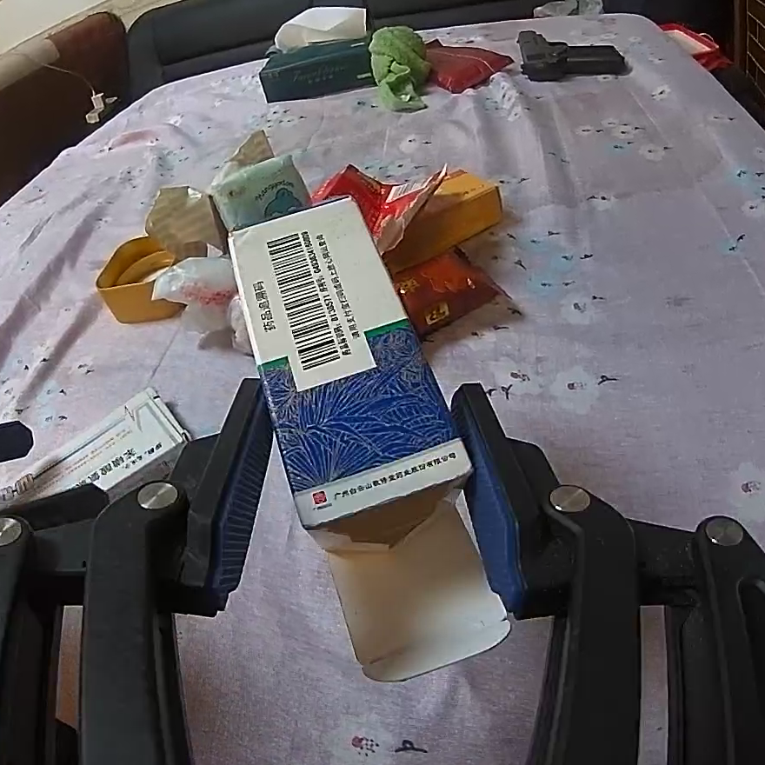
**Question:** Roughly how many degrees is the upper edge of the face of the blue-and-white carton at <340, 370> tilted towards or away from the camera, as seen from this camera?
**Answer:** 28° away from the camera.

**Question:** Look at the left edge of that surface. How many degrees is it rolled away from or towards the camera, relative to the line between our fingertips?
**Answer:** 2° away from the camera.

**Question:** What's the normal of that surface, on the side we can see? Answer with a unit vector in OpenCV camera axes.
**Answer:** (0.01, -0.45, -0.89)

